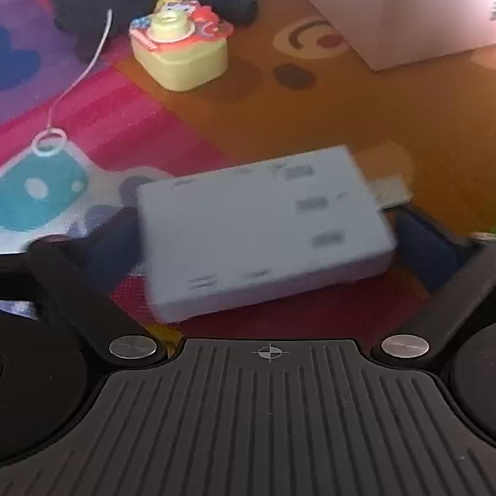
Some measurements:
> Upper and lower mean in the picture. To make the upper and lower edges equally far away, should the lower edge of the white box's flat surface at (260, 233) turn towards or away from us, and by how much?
Turn it 33° away from us.
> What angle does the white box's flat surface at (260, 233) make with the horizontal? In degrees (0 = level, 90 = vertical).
1°.
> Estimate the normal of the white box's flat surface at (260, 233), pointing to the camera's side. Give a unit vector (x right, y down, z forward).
(-0.03, -0.51, -0.86)
